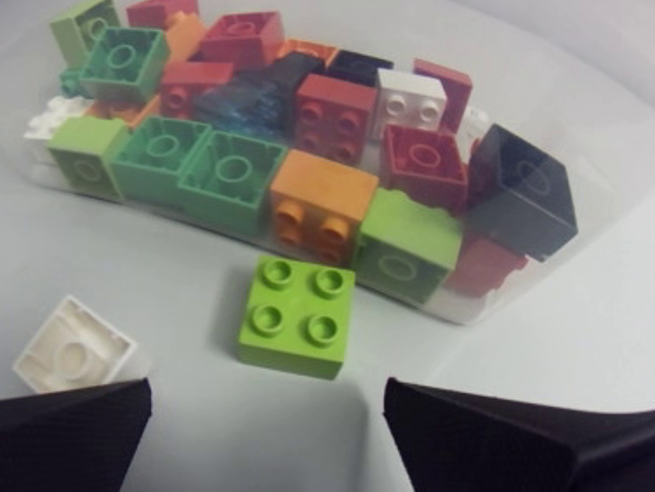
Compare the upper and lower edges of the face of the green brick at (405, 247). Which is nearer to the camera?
the upper edge
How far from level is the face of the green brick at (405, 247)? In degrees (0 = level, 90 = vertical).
88°
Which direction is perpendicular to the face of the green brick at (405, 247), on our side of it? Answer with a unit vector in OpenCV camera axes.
(-0.32, 0.76, -0.56)
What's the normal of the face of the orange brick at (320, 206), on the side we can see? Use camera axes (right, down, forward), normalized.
(-0.33, 0.78, -0.54)
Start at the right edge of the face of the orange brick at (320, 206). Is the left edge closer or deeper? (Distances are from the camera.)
deeper
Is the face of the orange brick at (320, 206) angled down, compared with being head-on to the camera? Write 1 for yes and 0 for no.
1
